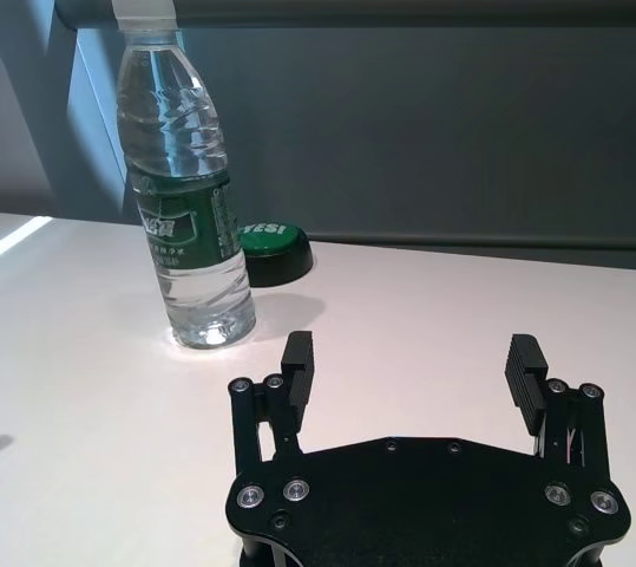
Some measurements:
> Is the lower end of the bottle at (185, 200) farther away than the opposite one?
yes
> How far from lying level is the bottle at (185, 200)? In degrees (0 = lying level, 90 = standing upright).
87 degrees
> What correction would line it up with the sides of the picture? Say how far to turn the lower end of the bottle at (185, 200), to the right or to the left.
turn it left by 12 degrees
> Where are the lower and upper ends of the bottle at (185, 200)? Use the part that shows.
(217, 346) and (149, 30)
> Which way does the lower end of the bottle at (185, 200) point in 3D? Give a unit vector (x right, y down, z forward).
[0.08, 0.89, 0.44]
